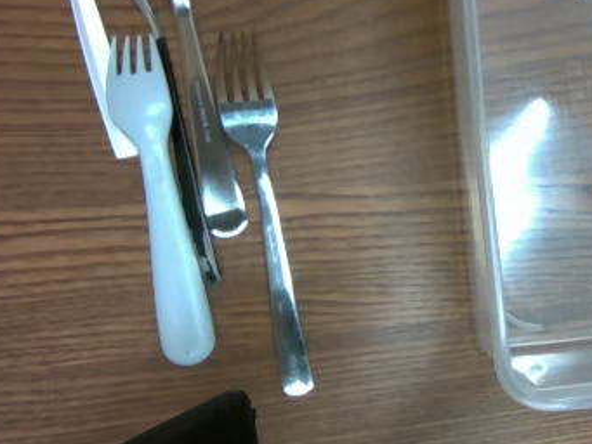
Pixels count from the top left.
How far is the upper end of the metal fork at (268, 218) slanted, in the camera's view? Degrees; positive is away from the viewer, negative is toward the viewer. 8
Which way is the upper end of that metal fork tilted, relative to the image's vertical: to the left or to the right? To the left.
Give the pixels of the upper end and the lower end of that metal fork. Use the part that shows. (236, 35) and (300, 394)
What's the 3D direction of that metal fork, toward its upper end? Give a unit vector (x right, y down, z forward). x=-0.16, y=-0.98, z=0.11
